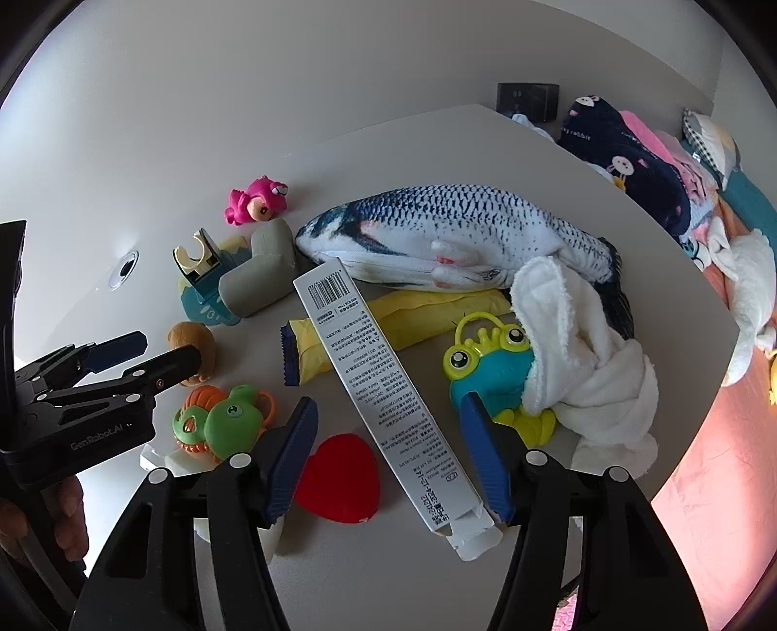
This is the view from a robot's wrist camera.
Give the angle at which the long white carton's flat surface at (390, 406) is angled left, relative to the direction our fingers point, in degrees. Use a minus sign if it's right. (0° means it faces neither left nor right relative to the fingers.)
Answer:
2
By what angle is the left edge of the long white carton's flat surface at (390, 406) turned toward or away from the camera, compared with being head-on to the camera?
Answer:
away by 1°
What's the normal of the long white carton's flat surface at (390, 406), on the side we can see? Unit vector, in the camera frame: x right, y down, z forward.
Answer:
[-0.02, -0.33, -0.95]
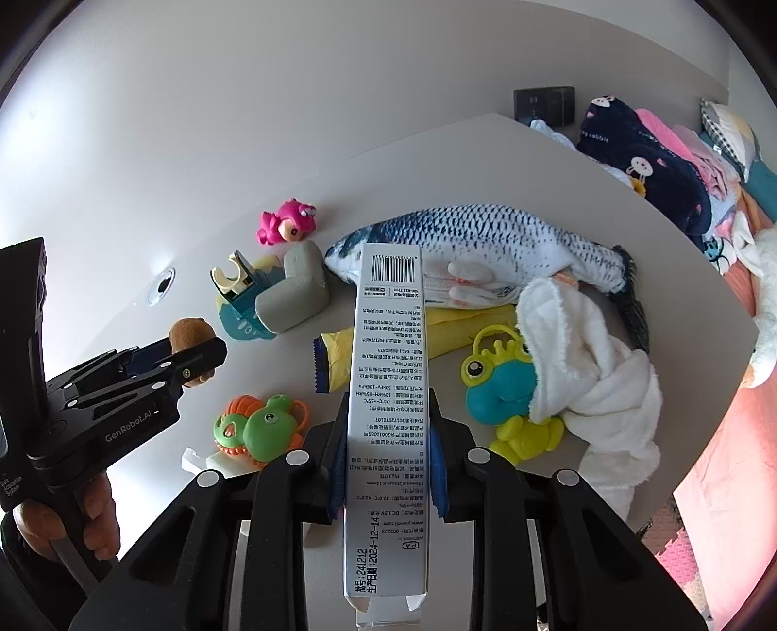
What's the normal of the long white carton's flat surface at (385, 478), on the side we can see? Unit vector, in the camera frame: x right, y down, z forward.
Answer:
[0.06, -0.49, -0.87]
